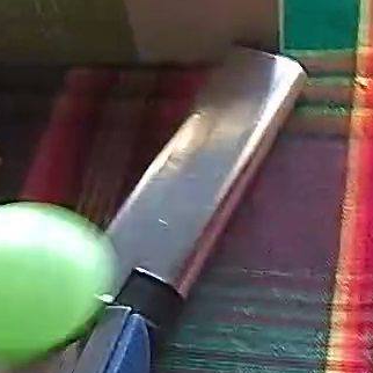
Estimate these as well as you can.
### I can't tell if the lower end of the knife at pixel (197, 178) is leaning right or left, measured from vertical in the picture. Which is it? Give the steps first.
Ends: lower (126, 310); upper (270, 47)
Result: Left.

